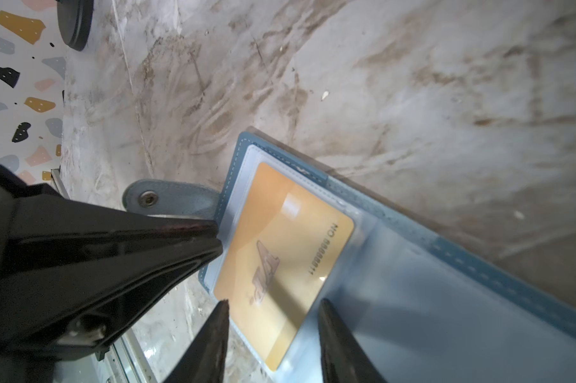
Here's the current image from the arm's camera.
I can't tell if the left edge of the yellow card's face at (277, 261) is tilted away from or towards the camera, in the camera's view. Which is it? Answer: away from the camera
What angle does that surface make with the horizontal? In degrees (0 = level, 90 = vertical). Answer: 1°
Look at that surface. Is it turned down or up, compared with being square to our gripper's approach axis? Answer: up
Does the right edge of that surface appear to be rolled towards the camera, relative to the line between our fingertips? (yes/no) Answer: yes
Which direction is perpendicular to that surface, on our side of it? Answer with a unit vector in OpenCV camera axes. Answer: (-0.55, 0.03, -0.84)
